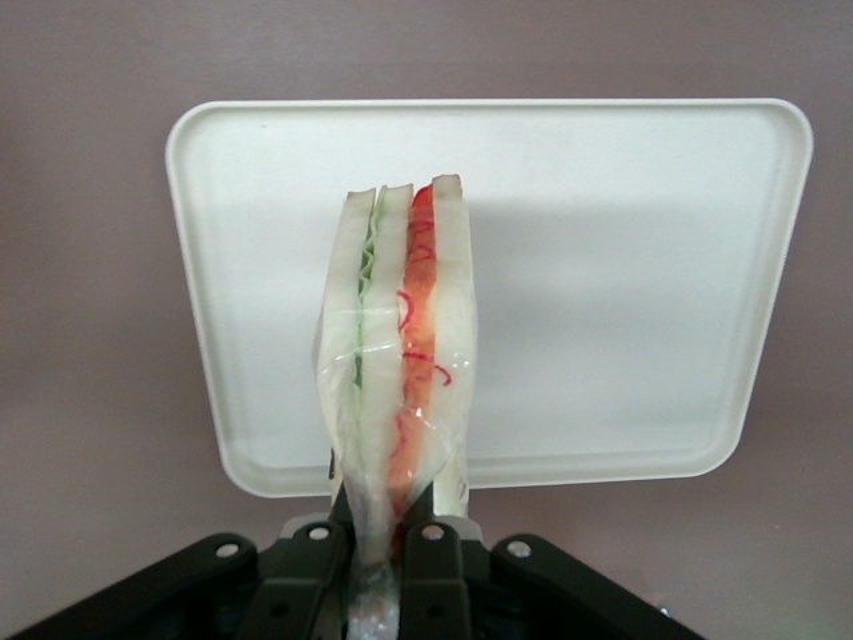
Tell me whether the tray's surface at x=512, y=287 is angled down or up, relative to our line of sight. Down
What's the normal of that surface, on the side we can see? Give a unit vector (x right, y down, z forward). x=0.06, y=0.36, z=-0.93
